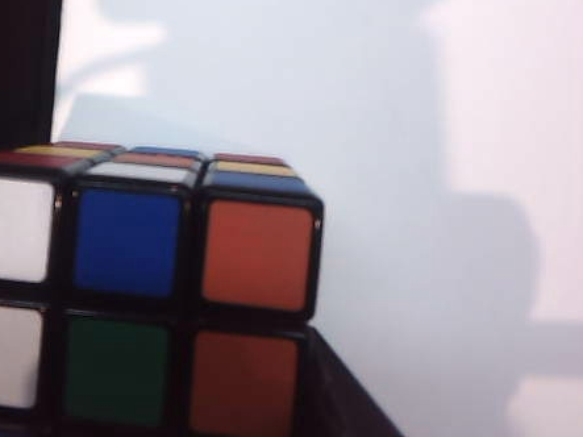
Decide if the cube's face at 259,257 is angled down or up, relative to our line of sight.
down
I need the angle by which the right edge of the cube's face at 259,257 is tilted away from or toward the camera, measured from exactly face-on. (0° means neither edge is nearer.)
2° away
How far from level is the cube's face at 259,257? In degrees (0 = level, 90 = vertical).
2°
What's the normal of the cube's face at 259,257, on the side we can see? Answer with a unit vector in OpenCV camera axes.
(0.09, 0.19, -0.98)
